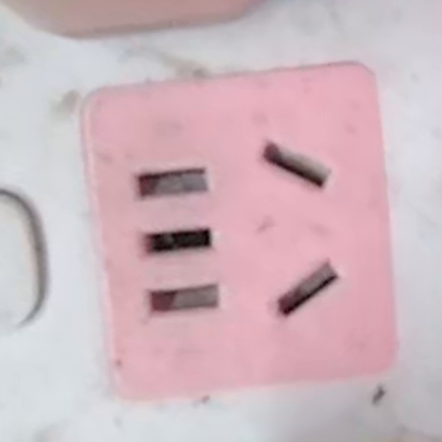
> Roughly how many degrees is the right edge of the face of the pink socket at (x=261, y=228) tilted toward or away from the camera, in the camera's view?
0°
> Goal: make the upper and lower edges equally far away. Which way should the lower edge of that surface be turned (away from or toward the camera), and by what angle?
turn it 5° toward the camera
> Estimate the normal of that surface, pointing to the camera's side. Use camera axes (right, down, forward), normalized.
x=-0.03, y=0.09, z=-1.00
